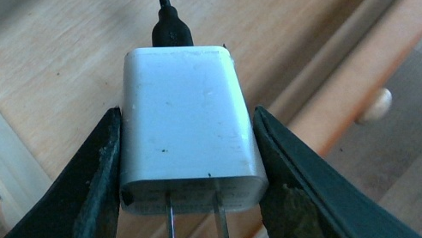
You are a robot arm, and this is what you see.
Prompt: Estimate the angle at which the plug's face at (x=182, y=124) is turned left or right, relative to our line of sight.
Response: right by 3 deg

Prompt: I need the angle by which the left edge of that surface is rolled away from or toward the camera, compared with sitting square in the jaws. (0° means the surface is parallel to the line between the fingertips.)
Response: away from the camera by 3 deg

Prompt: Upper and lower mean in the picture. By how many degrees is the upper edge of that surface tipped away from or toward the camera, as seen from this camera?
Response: away from the camera by 37 deg

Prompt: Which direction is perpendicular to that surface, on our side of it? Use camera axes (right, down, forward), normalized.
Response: [0.10, -0.61, -0.78]

